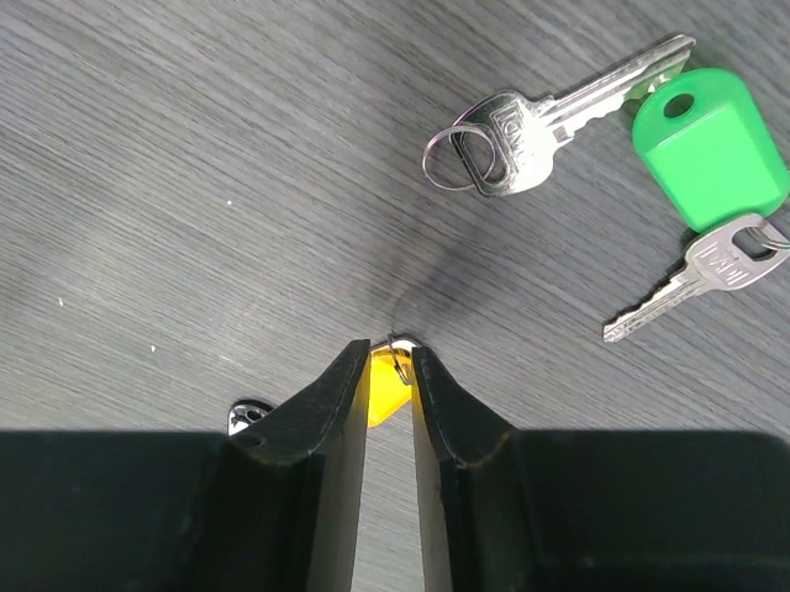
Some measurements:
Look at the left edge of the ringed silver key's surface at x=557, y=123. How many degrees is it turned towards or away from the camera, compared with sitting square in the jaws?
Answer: away by 7°
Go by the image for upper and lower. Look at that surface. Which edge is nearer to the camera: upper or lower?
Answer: upper
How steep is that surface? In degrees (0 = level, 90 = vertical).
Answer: 3°
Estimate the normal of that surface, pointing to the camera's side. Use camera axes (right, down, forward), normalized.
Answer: x=-0.12, y=0.59, z=-0.80
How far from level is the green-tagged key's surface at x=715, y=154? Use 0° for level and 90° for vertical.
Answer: 7°
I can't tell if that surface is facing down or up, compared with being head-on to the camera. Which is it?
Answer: down
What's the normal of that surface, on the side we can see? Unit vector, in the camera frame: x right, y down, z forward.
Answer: x=-0.08, y=0.72, z=-0.69
